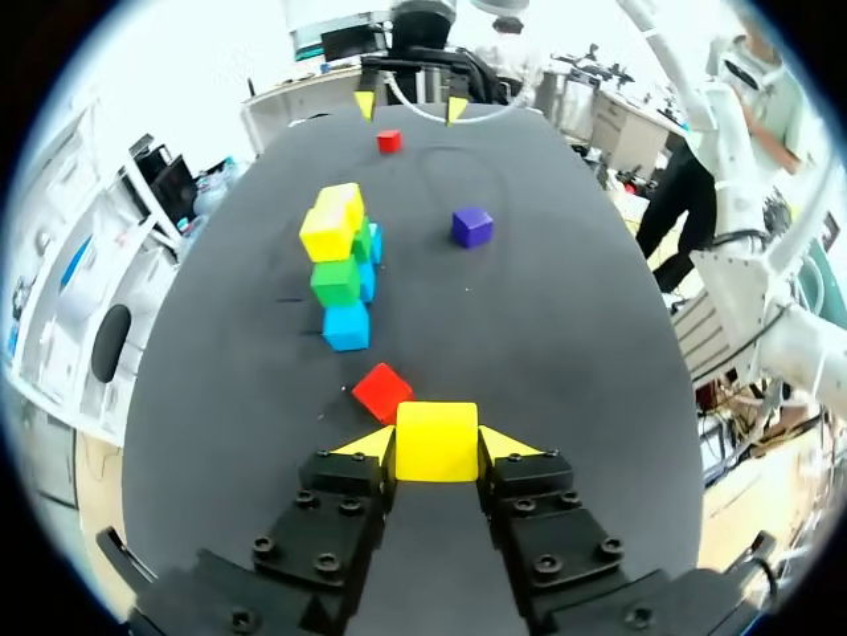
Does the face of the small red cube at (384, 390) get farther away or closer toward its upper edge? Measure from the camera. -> farther away
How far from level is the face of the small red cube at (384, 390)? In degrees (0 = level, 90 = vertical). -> 1°
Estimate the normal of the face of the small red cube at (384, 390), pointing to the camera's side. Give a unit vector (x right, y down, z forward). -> x=-0.04, y=-0.51, z=-0.86
